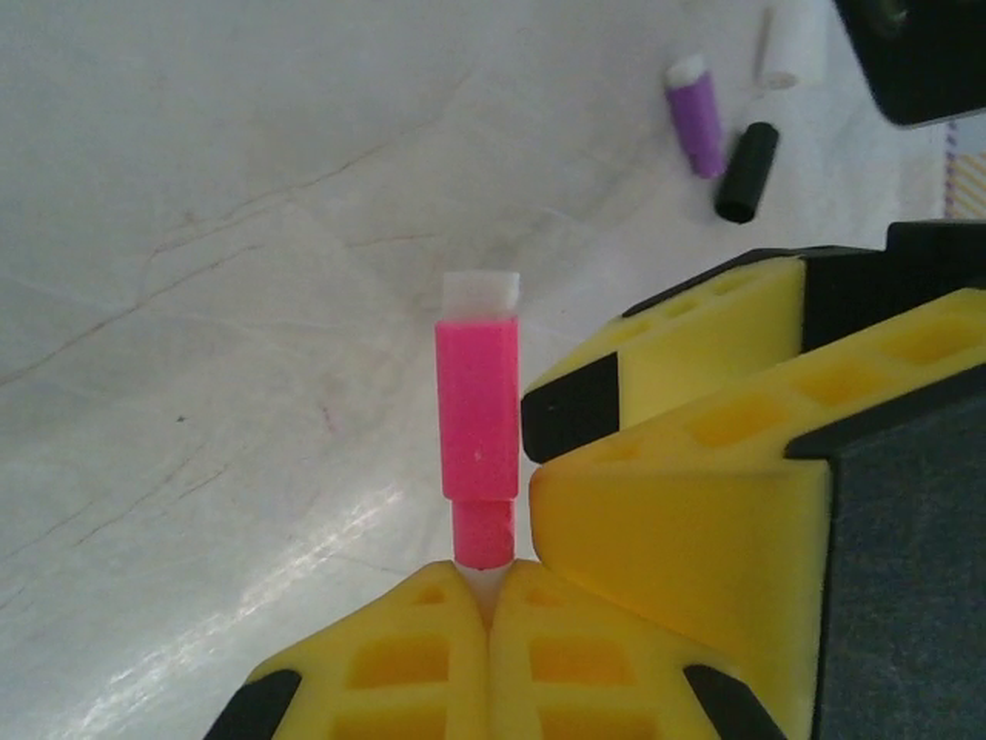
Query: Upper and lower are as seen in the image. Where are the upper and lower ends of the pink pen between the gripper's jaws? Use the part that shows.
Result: (476, 271) and (484, 614)
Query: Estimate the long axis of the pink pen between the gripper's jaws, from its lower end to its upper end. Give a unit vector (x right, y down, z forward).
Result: [-0.02, -0.98, -0.18]
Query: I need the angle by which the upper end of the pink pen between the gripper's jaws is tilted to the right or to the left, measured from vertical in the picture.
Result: Left by 1°
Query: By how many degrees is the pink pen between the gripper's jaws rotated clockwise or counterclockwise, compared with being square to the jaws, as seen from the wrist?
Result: CCW by 1°
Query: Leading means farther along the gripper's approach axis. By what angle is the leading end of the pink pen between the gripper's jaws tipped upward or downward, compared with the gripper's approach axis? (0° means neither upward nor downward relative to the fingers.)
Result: Up by 75°
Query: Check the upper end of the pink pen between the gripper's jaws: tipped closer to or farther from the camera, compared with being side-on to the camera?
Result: Closer
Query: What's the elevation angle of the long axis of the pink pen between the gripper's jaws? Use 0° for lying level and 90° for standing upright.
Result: 1°
